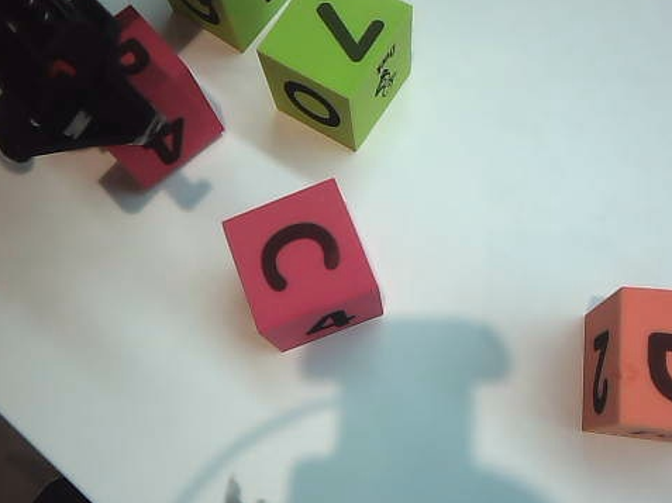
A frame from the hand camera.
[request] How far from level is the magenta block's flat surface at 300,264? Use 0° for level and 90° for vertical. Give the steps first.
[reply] Normal (right, down, forward): (-0.11, -0.30, -0.95)
Up: (-0.11, -0.30, -0.95)
Result: 0°
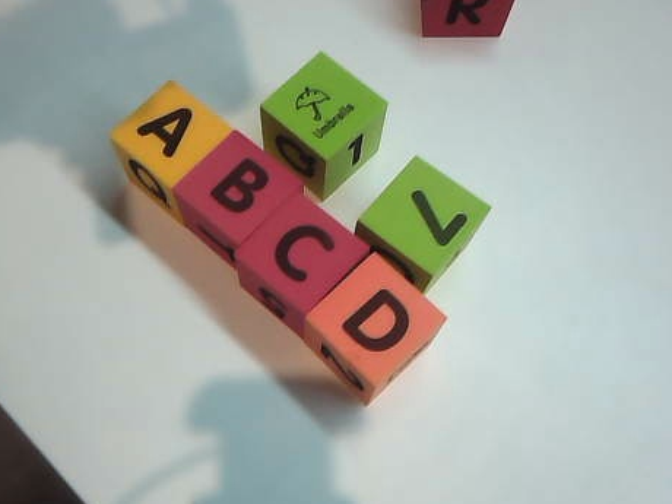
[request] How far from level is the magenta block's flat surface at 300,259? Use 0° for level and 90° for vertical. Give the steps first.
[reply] Normal (right, down, forward): (0.05, -0.38, -0.92)
Up: (0.05, -0.39, -0.92)
Result: 0°
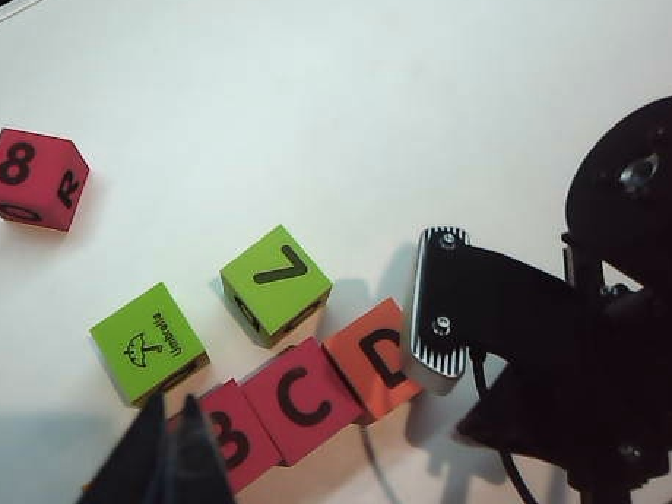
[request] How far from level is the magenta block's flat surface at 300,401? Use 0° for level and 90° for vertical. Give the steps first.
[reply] Normal (right, down, forward): (0.10, -0.29, -0.95)
Up: (0.09, -0.29, -0.95)
Result: 1°
